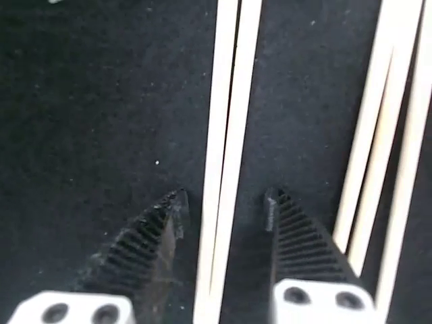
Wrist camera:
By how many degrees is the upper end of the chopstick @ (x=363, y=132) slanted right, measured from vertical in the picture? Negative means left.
12
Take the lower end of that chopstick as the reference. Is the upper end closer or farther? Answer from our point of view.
closer
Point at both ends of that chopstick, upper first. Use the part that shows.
(x=391, y=0) and (x=338, y=251)
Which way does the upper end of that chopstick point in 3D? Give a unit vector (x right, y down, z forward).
[0.04, -0.93, -0.36]
